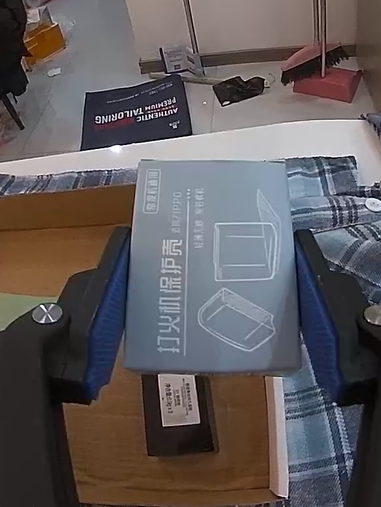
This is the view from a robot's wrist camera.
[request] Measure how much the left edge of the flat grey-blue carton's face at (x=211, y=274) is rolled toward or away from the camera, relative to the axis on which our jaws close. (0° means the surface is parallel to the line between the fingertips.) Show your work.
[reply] Normal (right, down, forward): x=-0.05, y=-0.28, z=-0.96
Line between the fingertips: x=1.00, y=0.01, z=-0.04
Result: 1 deg away.
